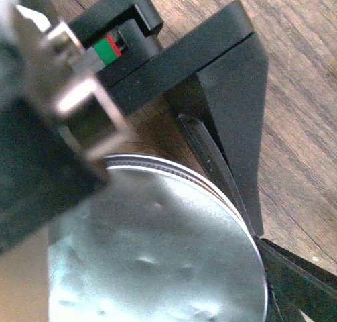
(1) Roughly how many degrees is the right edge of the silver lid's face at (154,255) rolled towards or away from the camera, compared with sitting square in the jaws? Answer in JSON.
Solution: {"direction": "away", "degrees": 2}
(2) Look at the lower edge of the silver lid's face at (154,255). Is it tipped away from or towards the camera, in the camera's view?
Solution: Away
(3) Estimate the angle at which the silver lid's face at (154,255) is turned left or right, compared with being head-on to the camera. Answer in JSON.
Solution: {"direction": "right", "degrees": 9}
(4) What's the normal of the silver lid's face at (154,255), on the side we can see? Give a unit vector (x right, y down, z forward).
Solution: (0.20, 0.13, -0.97)
